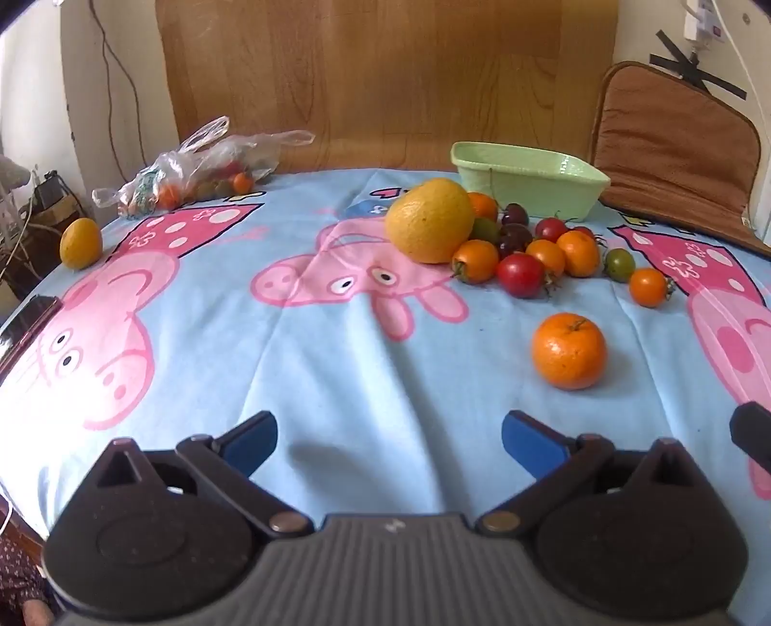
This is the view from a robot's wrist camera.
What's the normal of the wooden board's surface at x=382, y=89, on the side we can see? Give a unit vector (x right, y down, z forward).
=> [-0.18, 0.64, -0.74]
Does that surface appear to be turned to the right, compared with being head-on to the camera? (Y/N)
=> N
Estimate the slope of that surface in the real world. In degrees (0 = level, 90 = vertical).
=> 89°
